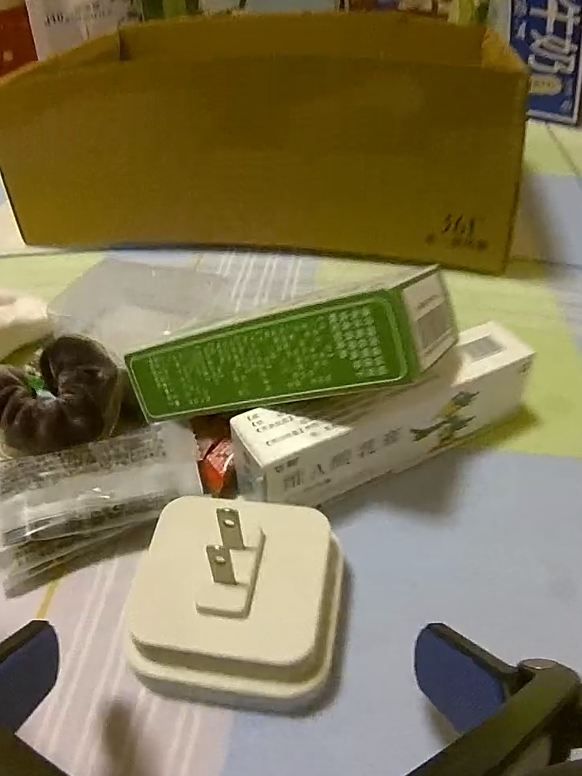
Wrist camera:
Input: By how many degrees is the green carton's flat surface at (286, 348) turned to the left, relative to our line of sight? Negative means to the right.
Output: 21
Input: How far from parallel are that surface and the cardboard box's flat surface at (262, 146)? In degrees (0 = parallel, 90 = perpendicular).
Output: 25°
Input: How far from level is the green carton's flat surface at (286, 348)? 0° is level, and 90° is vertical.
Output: 67°
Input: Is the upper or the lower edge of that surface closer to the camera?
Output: the upper edge
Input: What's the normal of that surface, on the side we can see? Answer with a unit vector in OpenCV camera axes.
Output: x=-0.34, y=0.30, z=-0.89
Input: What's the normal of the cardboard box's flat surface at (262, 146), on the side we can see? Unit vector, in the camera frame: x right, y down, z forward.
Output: x=-0.21, y=0.67, z=-0.71
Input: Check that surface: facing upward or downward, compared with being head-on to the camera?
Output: downward
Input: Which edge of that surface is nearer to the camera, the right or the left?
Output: the right edge
